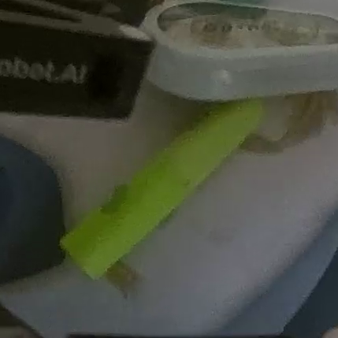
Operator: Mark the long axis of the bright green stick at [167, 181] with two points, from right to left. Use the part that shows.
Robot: [257, 96] and [76, 263]
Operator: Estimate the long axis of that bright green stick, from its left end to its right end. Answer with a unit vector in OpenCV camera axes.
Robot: x=0.71, y=-0.66, z=0.24
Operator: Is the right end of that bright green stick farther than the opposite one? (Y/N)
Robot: Y
